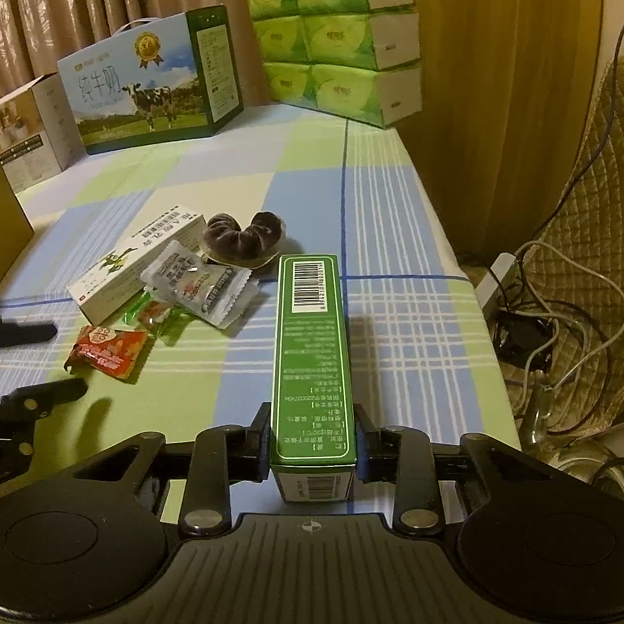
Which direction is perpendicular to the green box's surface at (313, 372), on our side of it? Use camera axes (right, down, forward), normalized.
x=-0.03, y=-0.68, z=-0.73
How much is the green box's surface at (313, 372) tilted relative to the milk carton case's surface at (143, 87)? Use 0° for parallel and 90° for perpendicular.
89 degrees
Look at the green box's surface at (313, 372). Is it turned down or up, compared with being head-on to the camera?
up
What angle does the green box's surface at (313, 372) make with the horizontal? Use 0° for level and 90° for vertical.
4 degrees
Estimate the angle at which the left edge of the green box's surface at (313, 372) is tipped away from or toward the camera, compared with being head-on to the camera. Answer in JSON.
{"direction": "away", "degrees": 2}
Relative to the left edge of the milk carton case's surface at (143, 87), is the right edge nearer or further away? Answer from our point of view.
nearer
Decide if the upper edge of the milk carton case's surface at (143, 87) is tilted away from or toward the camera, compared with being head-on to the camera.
toward
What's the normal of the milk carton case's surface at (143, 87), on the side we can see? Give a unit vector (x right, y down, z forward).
x=-0.22, y=0.73, z=-0.65
